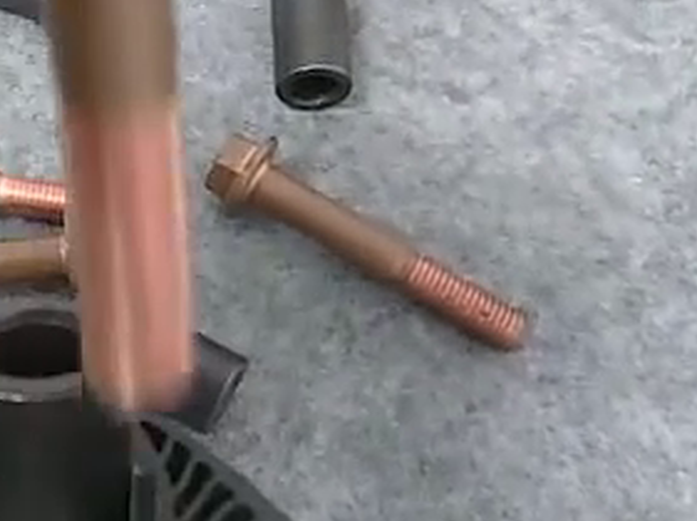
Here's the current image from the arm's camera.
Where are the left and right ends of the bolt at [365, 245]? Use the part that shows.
[216, 156] and [524, 340]

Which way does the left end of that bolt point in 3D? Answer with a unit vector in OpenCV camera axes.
x=-0.85, y=-0.53, z=-0.04

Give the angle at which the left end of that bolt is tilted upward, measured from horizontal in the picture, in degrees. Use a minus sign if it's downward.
31

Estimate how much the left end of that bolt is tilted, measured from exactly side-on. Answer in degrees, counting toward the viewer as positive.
3

